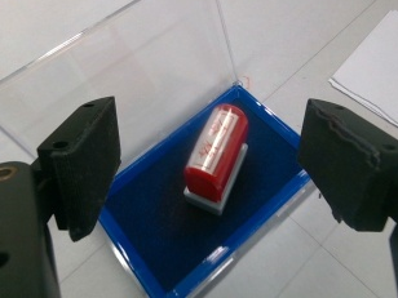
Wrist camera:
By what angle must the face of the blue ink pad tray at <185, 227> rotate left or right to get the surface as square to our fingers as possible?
Turn it right by 6 degrees.
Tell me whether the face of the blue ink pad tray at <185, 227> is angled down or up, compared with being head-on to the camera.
Up.
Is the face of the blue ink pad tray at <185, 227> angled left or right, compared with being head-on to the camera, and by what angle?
Left by 6 degrees.
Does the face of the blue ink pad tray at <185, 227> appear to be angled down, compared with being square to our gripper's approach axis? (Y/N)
N
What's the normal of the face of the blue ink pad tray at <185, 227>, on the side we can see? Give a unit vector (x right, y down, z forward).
[-0.06, -0.42, -0.91]
